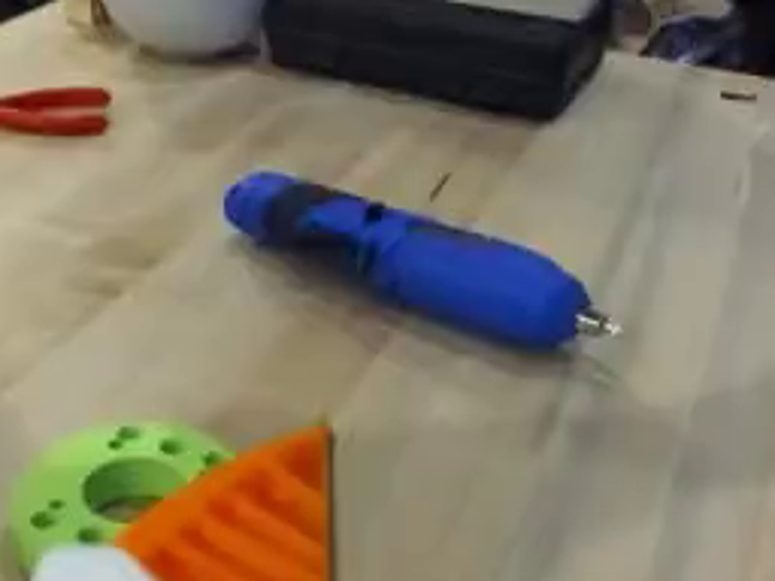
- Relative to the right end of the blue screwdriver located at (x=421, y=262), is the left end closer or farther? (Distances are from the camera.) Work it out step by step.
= Ends: left (x=229, y=186); right (x=615, y=339)
Axis, right to left (right, down, forward): x=-0.82, y=-0.34, z=0.47
Result: Farther.
